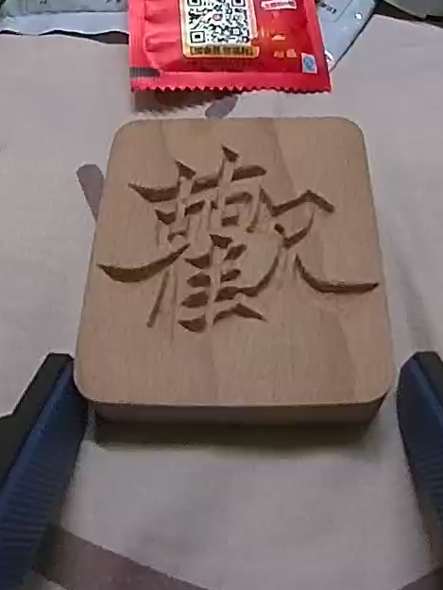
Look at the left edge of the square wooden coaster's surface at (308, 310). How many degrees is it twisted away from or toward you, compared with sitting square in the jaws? Away from me by 3 degrees.
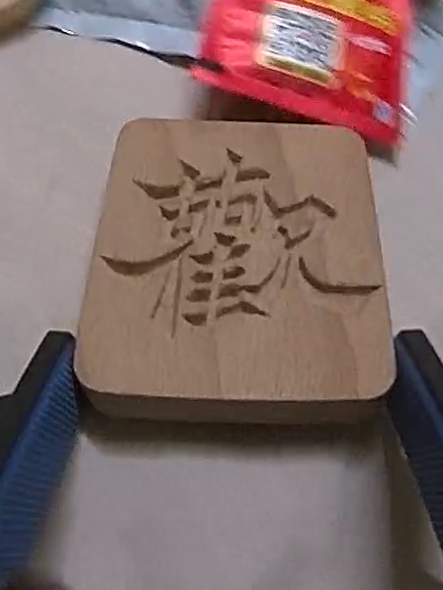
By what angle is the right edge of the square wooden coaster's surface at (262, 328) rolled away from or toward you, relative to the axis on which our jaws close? Away from me by 2 degrees.
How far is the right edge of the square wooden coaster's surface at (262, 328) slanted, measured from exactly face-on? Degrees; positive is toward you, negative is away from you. -6
